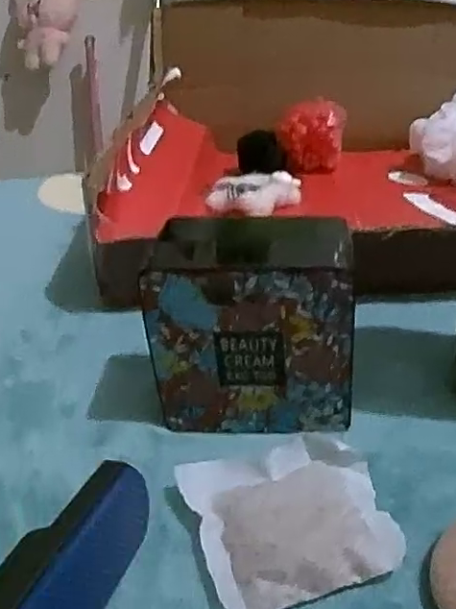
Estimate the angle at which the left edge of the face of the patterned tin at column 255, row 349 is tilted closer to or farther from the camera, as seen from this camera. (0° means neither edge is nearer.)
5° farther.
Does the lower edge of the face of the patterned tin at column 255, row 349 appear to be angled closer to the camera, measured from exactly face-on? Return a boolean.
False
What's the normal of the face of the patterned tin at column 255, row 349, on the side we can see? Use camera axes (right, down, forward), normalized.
x=-0.11, y=0.53, z=-0.84
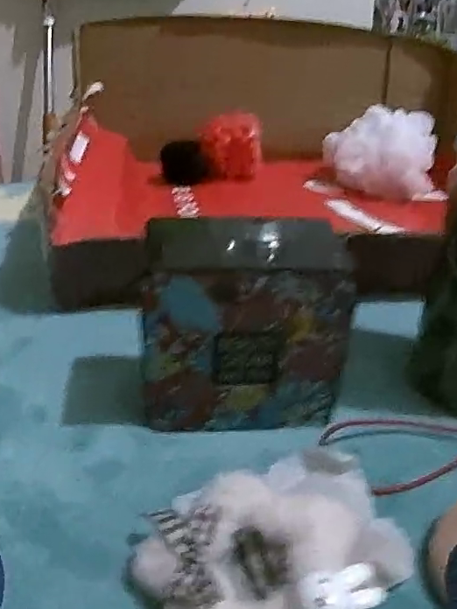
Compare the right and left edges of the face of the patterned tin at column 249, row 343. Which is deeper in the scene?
Right.
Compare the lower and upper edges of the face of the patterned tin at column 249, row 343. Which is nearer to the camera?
Upper.
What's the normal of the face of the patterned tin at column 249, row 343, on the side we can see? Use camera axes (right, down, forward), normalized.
x=0.09, y=0.53, z=-0.84
